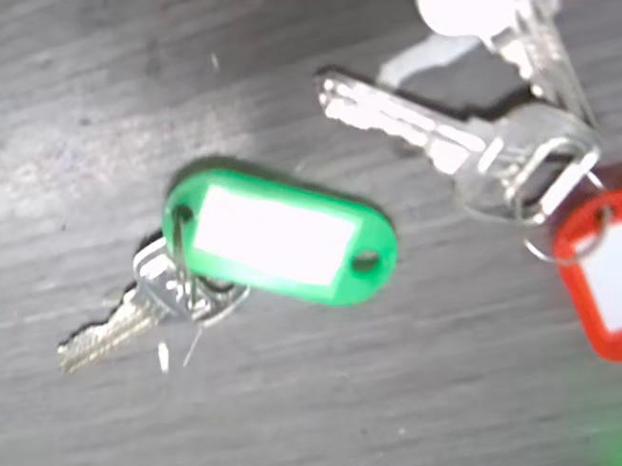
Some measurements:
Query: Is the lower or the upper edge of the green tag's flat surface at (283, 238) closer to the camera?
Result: The upper edge.
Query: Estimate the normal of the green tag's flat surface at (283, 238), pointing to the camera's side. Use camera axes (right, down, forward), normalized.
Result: x=0.10, y=0.56, z=-0.82
